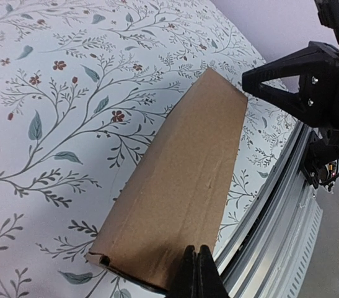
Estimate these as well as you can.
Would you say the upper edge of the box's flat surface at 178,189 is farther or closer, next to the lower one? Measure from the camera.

farther

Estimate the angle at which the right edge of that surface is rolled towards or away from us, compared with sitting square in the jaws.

29 degrees away from us

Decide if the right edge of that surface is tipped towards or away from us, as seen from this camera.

away from us

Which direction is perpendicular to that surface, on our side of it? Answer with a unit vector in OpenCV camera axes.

[0.39, -0.46, -0.80]

